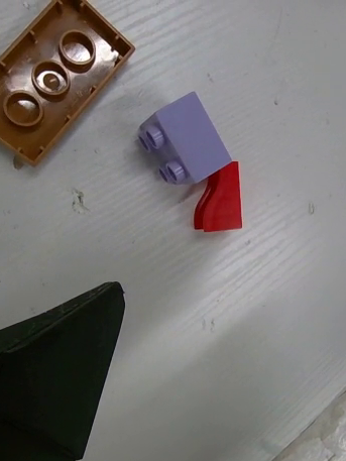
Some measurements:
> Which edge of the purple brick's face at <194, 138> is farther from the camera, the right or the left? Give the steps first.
Normal (right, down, forward): (0.26, 0.09, -0.96)
Result: the right edge
